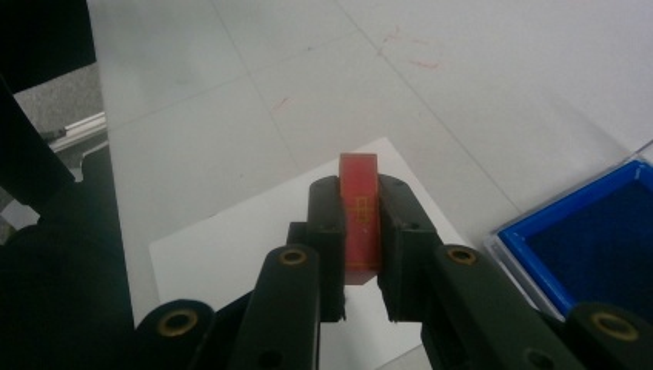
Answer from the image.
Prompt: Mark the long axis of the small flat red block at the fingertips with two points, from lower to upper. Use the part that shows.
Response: (366, 284) and (357, 152)

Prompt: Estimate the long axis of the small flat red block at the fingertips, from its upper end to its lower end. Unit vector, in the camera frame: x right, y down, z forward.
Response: x=0.02, y=0.89, z=-0.45

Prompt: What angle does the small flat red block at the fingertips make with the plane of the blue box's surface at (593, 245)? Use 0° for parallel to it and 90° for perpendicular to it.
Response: 3 deg

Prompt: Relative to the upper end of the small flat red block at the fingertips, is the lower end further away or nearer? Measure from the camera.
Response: nearer

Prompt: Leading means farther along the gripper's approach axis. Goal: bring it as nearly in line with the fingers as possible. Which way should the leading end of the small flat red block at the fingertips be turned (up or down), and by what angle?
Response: turn it down by 46 deg

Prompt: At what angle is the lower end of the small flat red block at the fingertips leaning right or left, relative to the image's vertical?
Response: right by 4 deg

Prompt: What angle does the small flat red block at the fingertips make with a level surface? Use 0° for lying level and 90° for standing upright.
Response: 3 deg

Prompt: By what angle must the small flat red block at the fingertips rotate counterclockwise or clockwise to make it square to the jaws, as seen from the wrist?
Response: turn it clockwise by 1 deg

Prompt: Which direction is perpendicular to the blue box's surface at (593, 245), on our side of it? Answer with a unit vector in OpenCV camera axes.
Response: x=-0.09, y=-0.49, z=-0.87

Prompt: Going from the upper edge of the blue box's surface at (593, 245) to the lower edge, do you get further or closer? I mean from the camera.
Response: closer

